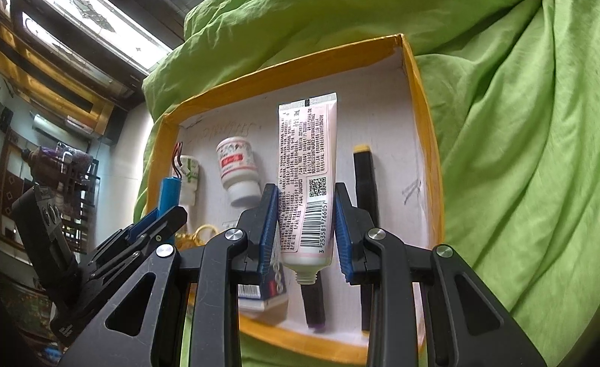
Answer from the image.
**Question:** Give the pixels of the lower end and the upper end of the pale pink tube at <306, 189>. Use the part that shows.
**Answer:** <305, 285> and <307, 92>

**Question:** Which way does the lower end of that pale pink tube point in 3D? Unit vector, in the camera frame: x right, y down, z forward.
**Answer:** (-0.02, 0.99, -0.14)

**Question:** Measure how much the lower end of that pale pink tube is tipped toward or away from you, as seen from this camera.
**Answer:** 8° toward me

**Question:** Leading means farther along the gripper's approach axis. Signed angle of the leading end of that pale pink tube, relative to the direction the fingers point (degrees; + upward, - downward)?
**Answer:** 55

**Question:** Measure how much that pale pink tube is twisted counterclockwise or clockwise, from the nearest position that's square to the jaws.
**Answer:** 1° clockwise

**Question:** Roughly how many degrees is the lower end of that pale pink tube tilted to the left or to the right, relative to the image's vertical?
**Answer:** 1° to the left

